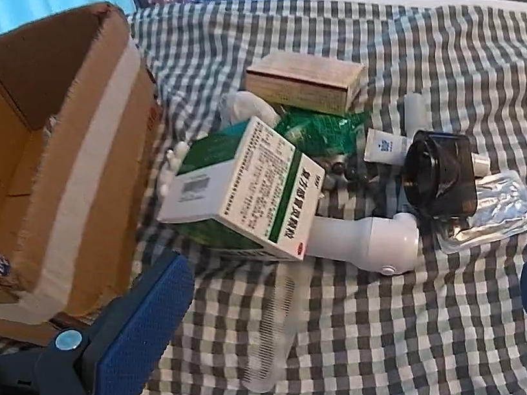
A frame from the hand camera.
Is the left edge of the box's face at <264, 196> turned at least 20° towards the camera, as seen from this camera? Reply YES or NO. YES
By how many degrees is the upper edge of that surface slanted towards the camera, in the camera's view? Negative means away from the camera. -8
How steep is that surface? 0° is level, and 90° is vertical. 54°
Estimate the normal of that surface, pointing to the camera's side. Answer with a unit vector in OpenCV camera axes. [0.63, -0.11, -0.77]
